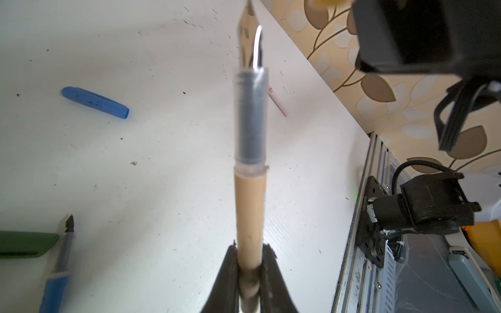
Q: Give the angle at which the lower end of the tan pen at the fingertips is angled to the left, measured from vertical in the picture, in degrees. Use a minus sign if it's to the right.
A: 0
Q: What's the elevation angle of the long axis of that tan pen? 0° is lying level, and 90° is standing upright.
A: 41°
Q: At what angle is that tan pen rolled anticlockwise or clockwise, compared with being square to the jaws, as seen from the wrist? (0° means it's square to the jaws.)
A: 0°
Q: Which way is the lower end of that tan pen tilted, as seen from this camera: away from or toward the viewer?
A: away
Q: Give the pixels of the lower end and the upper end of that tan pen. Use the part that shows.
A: x=249, y=312 and x=251, y=0
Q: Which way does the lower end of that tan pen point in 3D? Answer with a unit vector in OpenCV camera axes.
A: x=-0.01, y=0.93, z=0.37
